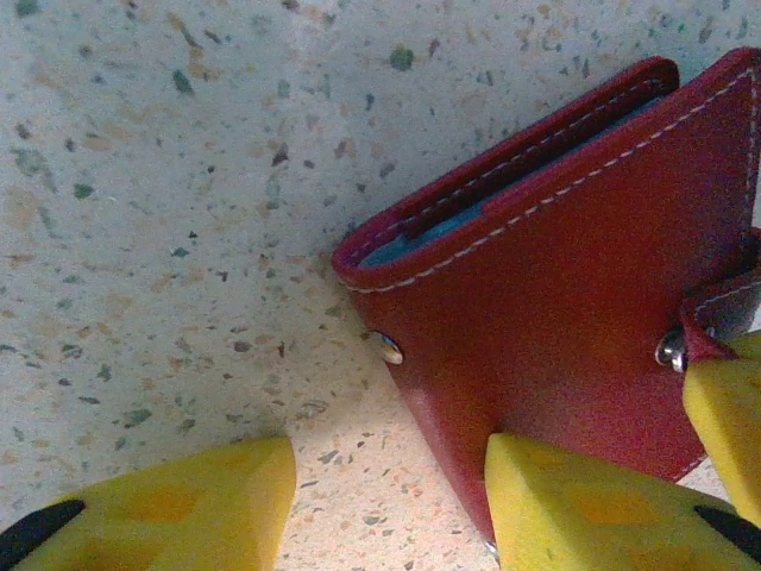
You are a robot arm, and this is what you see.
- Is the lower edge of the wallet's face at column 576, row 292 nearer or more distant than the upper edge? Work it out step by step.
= Normal (right, down, forward): [0.36, 0.41, -0.84]
Result: More distant
